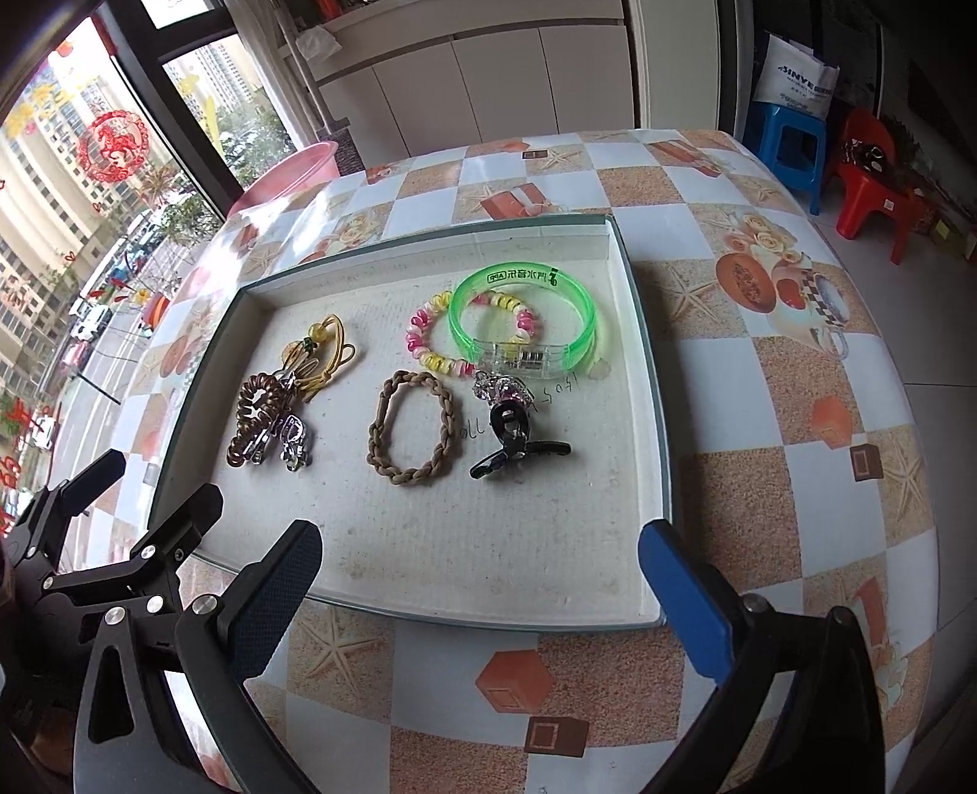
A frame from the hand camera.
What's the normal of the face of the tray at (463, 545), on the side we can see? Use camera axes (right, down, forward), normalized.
(-0.20, -0.49, -0.85)
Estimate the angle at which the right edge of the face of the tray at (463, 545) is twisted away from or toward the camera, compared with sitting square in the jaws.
Toward by 13°.
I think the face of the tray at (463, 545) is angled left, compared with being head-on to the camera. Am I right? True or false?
True.
